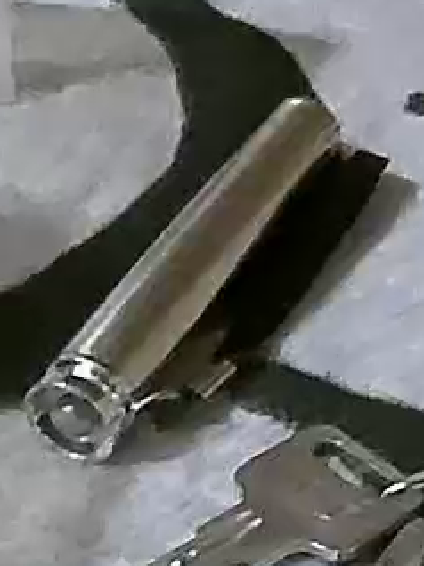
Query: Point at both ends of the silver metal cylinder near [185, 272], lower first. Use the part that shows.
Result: [54, 445] and [319, 102]
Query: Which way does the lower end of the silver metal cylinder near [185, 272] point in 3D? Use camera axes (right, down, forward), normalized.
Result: x=-0.41, y=0.56, z=-0.72
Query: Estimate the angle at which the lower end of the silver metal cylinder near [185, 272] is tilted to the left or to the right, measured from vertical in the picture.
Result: to the left by 38°
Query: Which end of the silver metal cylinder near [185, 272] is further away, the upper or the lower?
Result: the upper end
